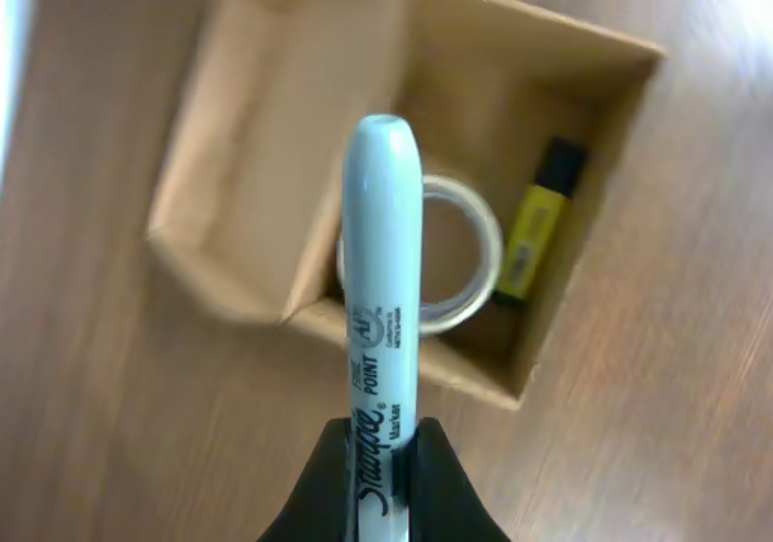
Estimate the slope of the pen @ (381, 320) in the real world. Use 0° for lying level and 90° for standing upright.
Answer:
10 degrees
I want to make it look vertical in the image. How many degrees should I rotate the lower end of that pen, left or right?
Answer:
0 degrees
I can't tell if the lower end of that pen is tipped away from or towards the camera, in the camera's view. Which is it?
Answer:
away
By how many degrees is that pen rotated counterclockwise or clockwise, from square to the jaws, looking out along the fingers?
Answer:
0 degrees
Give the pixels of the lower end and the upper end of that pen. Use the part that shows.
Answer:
(381, 541) and (380, 115)
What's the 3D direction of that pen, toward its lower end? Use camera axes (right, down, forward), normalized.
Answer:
x=0.00, y=0.96, z=0.27
